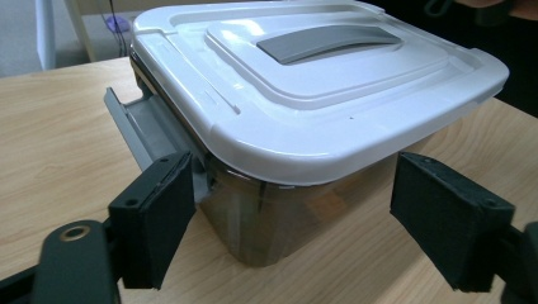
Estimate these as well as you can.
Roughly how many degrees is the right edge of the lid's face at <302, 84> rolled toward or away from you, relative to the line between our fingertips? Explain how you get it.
Normal (right, down, forward): x=0.14, y=-0.71, z=-0.69
Line between the fingertips: x=1.00, y=0.00, z=0.00
Result: Away by 8°.
